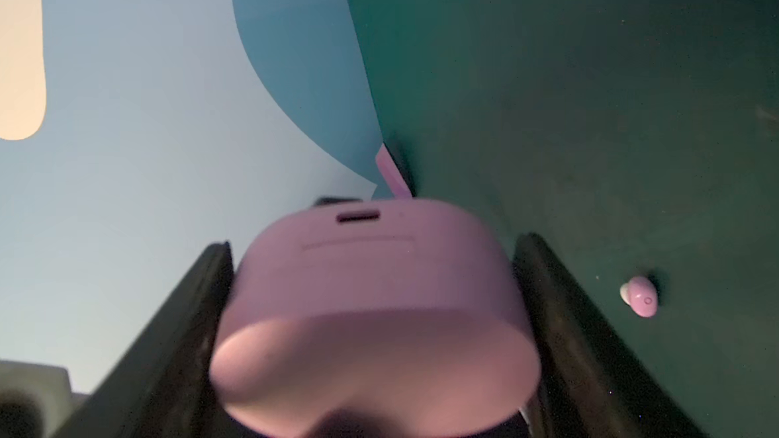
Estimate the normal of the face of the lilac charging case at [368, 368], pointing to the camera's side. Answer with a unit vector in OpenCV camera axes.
(0.05, 0.76, -0.65)
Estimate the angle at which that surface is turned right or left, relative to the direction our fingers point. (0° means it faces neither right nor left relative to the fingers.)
left by 1°
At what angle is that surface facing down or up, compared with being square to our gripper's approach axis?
up by 2°
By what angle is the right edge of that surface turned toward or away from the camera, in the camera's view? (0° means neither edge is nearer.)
away by 2°
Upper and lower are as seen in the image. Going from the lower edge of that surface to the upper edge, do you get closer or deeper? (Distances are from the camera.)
closer
